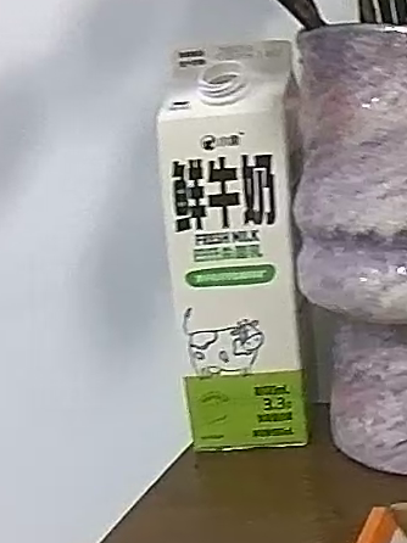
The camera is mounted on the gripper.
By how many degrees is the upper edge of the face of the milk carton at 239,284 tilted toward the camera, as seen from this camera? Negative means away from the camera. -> 16
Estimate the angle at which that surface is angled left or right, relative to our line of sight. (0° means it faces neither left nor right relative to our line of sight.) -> Left by 12°
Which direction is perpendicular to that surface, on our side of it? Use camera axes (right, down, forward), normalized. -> [-0.23, 0.26, -0.94]
